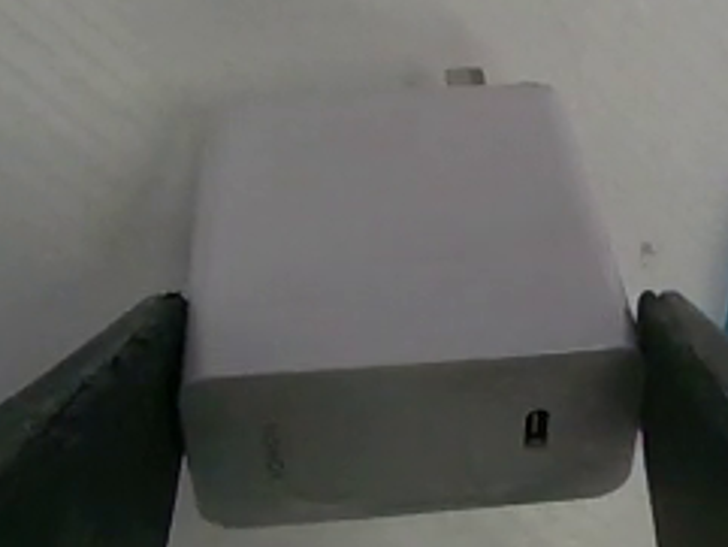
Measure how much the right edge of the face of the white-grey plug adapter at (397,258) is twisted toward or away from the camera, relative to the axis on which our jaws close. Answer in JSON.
{"direction": "toward", "degrees": 2}
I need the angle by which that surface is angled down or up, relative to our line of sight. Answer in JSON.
{"direction": "up", "degrees": 45}
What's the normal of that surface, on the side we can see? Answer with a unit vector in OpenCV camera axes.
[-0.08, -0.70, -0.71]
